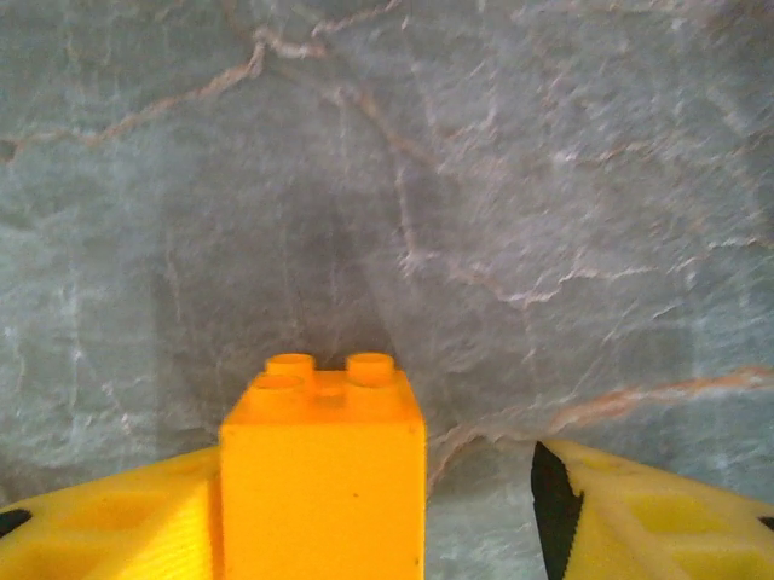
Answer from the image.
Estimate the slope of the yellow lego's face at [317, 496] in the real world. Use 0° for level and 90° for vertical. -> 4 degrees
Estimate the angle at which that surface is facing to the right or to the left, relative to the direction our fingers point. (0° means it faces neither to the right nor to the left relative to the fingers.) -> to the right by 2 degrees
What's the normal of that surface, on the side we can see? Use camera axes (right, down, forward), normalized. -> x=0.02, y=0.07, z=-1.00
